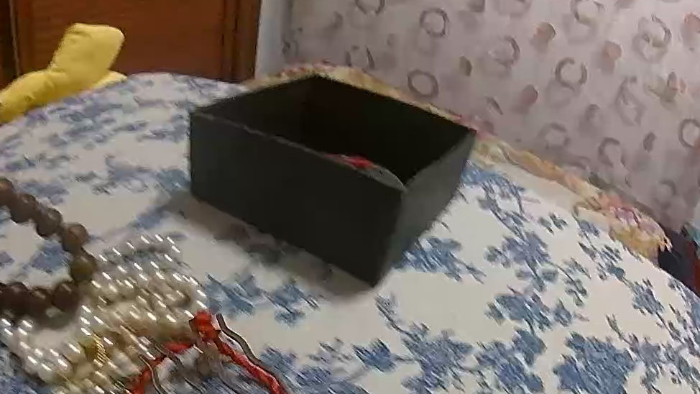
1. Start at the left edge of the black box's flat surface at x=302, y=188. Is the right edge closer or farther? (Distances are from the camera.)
closer
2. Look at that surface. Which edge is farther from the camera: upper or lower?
lower
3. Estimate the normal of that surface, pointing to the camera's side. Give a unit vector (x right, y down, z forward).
x=-0.49, y=0.37, z=-0.79
